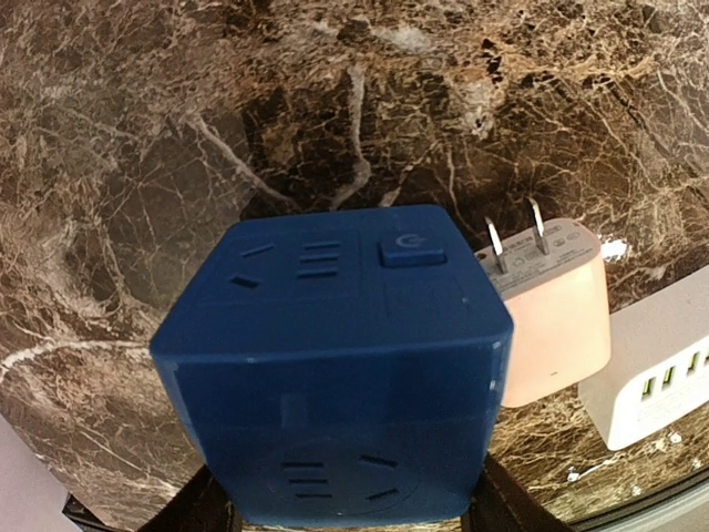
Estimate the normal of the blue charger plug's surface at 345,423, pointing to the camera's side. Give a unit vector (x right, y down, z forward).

[-0.01, 0.43, -0.90]

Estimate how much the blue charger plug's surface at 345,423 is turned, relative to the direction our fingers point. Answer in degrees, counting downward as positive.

2

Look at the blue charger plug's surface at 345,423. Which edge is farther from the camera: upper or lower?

the lower edge

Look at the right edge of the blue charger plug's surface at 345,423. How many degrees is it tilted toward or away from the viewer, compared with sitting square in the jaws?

toward the viewer by 2 degrees

